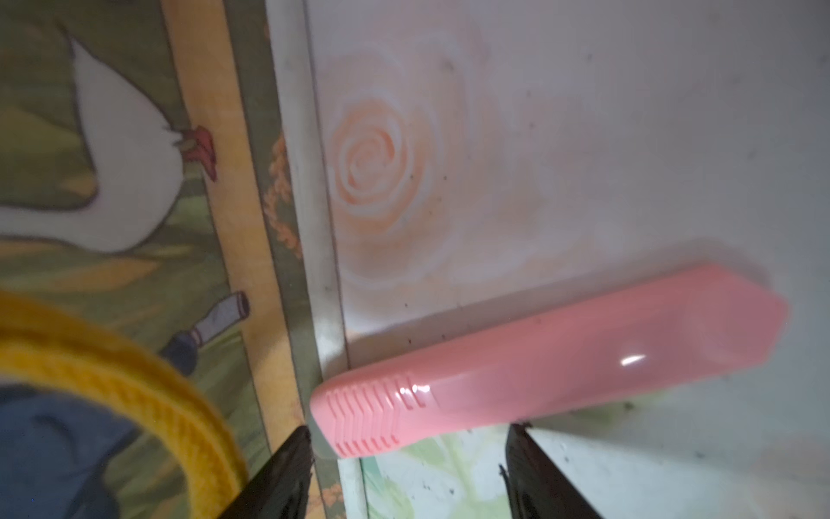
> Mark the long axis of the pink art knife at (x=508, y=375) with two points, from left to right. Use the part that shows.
(x=312, y=427) and (x=786, y=303)
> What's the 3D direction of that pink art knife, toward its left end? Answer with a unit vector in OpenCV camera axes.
x=-0.85, y=0.39, z=0.37
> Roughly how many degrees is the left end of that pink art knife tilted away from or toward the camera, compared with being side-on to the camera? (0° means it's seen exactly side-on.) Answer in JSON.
{"direction": "away", "degrees": 19}
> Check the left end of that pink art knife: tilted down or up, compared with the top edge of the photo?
Down.
